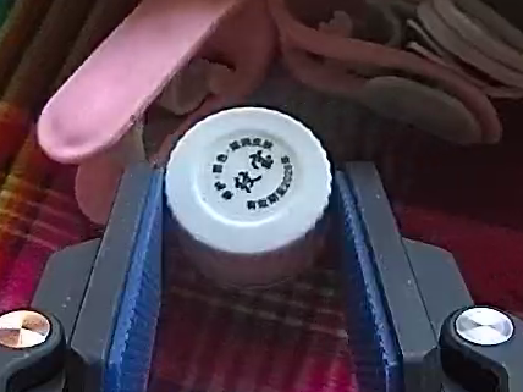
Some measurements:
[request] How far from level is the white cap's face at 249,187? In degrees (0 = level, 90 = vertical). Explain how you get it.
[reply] Normal (right, down, forward): (-0.05, -0.40, -0.92)
Up: (-0.10, -0.40, -0.91)
Result: 3°
